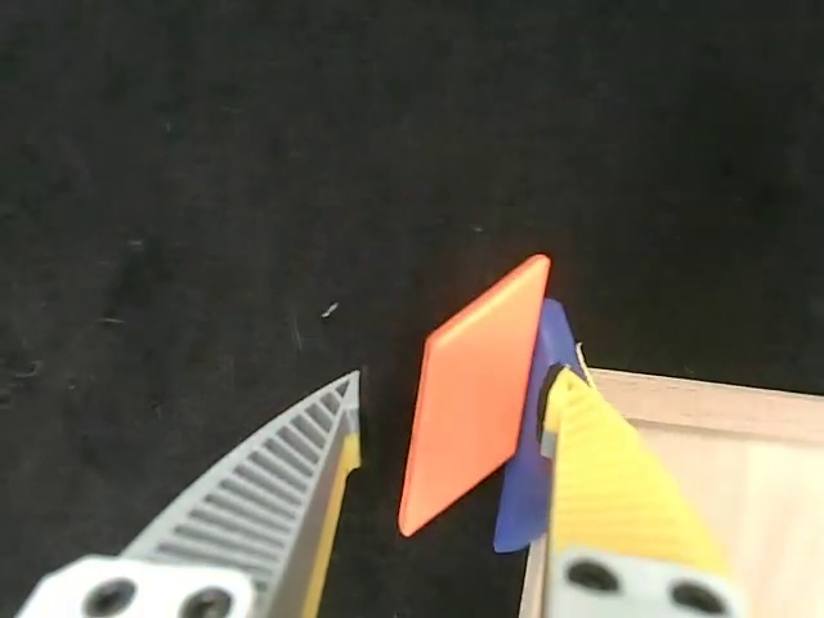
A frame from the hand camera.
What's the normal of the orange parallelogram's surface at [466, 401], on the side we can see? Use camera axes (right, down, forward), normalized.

x=0.14, y=0.26, z=-0.96

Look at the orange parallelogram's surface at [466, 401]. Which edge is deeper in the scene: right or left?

Right.

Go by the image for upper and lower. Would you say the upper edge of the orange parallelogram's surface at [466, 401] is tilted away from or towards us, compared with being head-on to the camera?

Towards.

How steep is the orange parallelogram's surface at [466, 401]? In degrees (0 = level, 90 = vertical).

10 deg.

